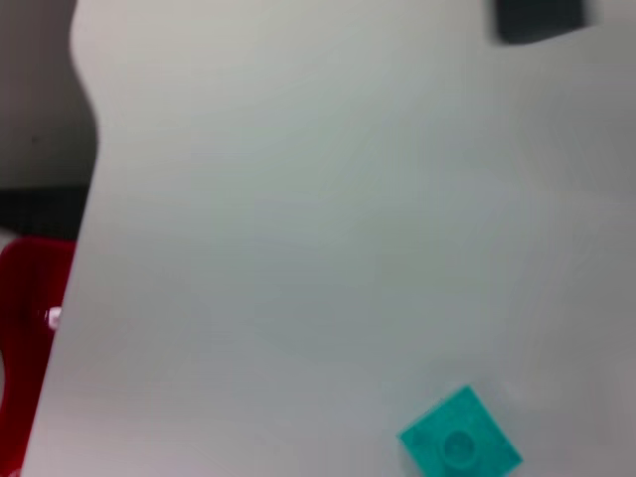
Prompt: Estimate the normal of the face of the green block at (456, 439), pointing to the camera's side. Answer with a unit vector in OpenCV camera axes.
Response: [-0.02, -0.25, -0.97]

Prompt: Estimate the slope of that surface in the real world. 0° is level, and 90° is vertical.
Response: 3 degrees.

